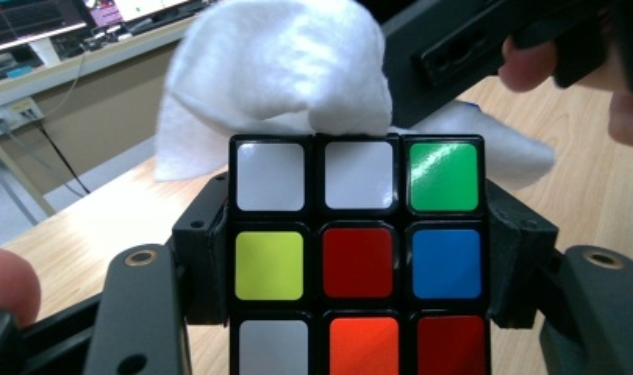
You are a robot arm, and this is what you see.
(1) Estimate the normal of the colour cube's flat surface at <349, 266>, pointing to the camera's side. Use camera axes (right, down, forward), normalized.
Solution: x=-0.03, y=-0.06, z=-1.00
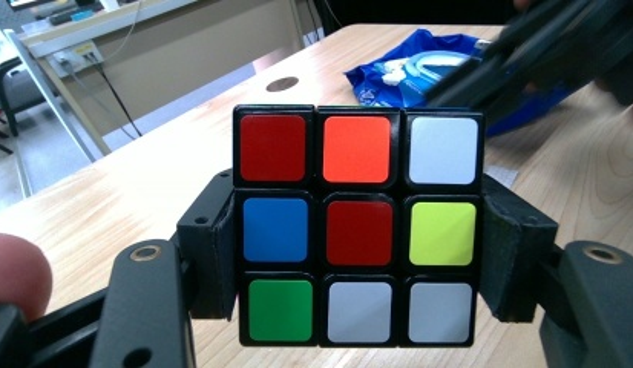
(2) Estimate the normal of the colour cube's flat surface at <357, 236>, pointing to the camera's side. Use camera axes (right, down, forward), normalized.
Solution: x=-0.01, y=0.06, z=-1.00
